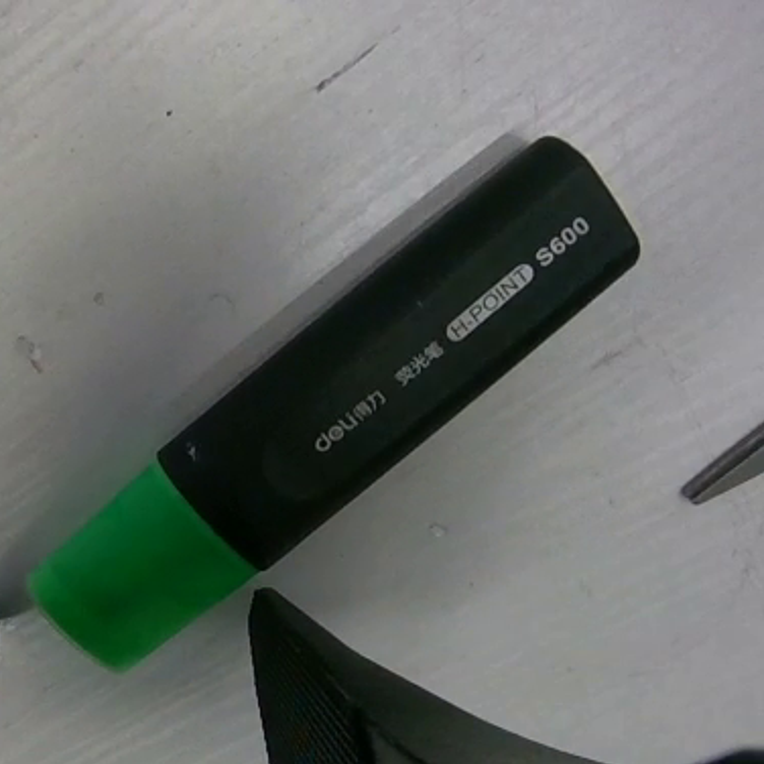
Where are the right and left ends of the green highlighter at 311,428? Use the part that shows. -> 597,172 and 70,644
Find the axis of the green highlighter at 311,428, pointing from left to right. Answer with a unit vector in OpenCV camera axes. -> x=0.74, y=-0.67, z=0.04
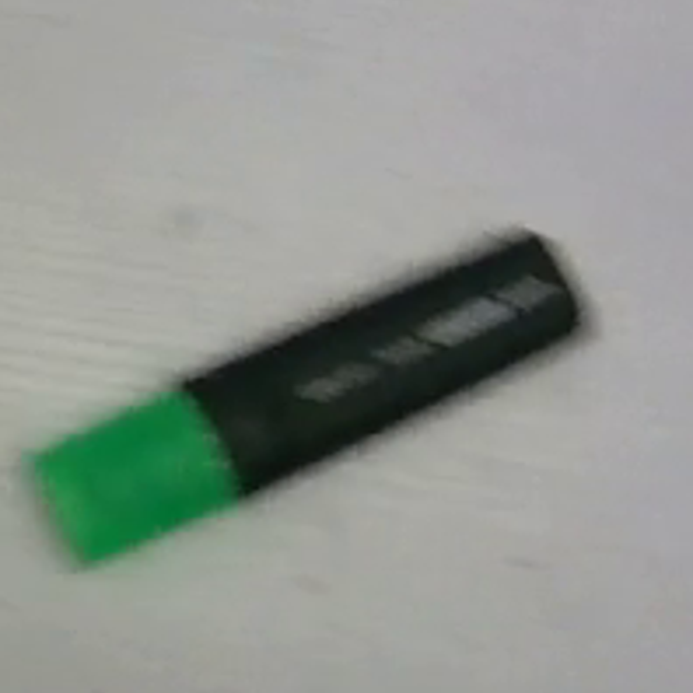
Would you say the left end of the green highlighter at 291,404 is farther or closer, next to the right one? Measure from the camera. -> Closer.
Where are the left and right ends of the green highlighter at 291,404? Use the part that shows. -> 52,515 and 569,275
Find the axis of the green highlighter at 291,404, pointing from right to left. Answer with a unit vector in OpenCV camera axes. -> x=-0.84, y=0.41, z=-0.34
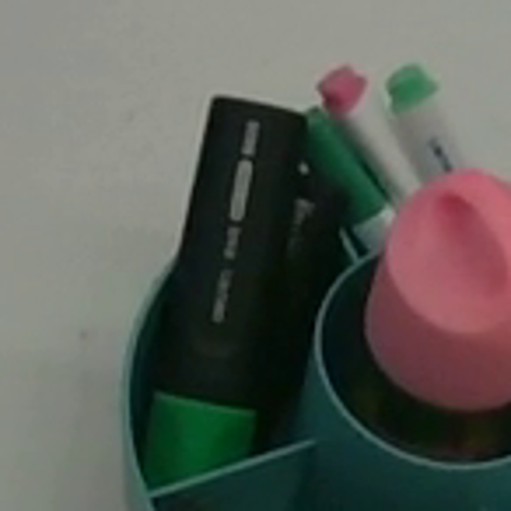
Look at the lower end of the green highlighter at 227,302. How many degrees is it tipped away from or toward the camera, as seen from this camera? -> 2 degrees toward the camera.
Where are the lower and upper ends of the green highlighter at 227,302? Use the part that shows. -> 187,492 and 269,105
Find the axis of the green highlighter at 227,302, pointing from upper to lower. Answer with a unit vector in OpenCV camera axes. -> x=-0.22, y=0.97, z=-0.07
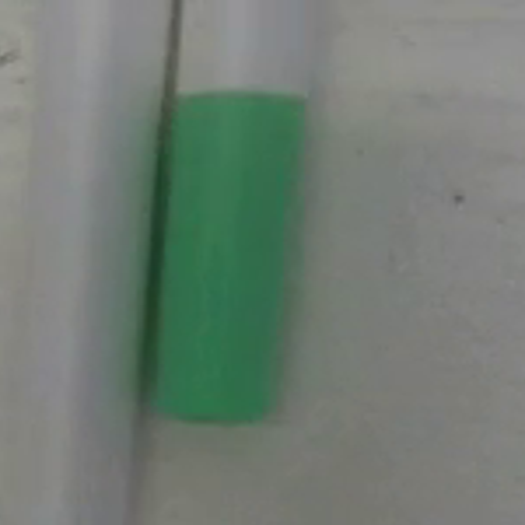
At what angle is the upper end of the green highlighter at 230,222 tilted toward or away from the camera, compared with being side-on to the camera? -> 0 degrees.
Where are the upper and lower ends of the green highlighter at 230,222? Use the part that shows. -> 246,1 and 215,420
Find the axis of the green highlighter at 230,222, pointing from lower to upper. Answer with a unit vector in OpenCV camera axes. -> x=0.05, y=-1.00, z=-0.02
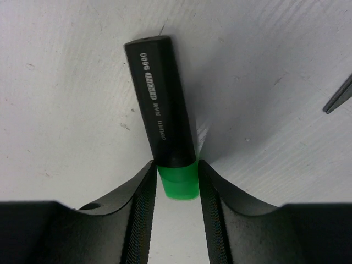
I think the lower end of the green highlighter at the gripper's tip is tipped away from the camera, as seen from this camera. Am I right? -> Yes.
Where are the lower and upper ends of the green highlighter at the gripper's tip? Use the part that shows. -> 183,201 and 148,37
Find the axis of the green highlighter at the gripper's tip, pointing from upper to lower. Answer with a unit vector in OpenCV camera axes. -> x=0.17, y=0.86, z=0.48
